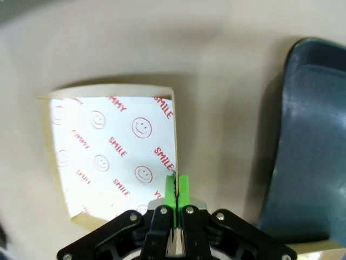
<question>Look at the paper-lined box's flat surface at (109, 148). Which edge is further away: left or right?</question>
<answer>left</answer>
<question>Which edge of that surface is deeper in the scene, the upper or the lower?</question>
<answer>lower</answer>
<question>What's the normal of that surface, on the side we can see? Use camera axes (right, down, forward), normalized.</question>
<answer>(-0.15, 0.27, -0.95)</answer>
